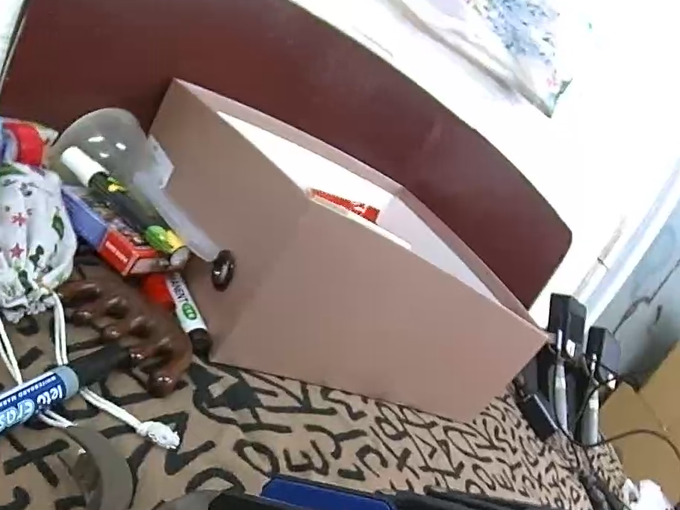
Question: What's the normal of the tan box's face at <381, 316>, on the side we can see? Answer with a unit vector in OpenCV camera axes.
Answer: [0.43, 0.56, -0.71]

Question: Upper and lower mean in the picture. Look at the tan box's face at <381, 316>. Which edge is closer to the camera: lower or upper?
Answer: the upper edge

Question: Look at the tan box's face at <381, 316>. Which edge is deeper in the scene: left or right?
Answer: the right edge

